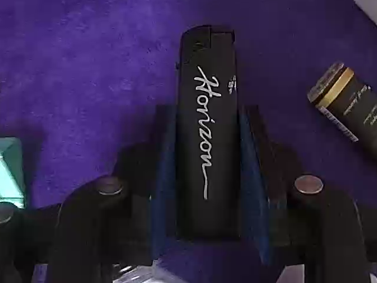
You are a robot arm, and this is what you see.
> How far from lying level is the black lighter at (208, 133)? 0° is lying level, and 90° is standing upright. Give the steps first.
Ends: upper (205, 25); lower (211, 239)
Axis, lower to upper (right, down, forward): [-0.01, -0.99, 0.16]
Up: [0.04, -0.13, -0.99]
Result: 2 degrees.
